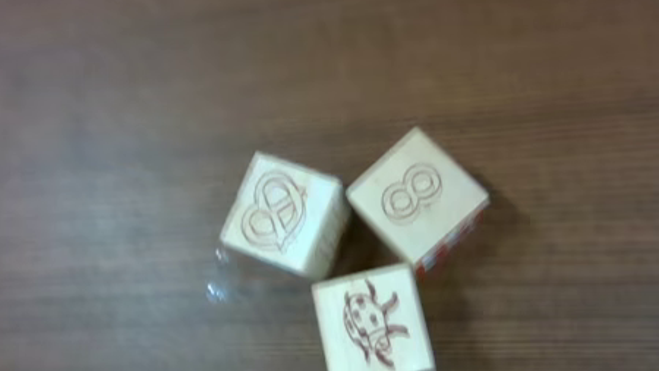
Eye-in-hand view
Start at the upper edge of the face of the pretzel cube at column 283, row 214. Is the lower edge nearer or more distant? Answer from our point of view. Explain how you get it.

Normal (right, down, forward): (-0.18, -0.29, -0.94)
Result: nearer

